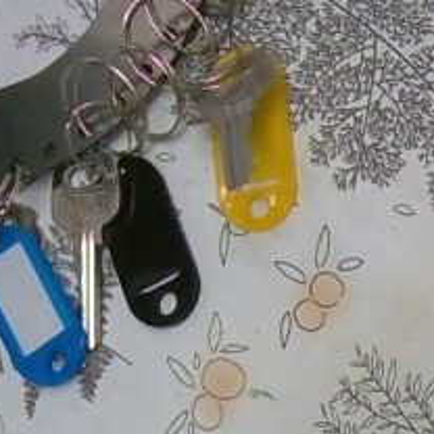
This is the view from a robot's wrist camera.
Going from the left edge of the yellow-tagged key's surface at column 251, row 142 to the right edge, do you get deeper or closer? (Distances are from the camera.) closer
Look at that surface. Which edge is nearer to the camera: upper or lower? lower
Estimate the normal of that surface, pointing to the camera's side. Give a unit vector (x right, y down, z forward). [-0.49, -0.32, -0.81]
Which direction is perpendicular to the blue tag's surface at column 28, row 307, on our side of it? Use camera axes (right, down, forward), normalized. [-0.47, -0.33, -0.82]
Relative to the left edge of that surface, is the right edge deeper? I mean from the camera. no
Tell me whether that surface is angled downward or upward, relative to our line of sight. up
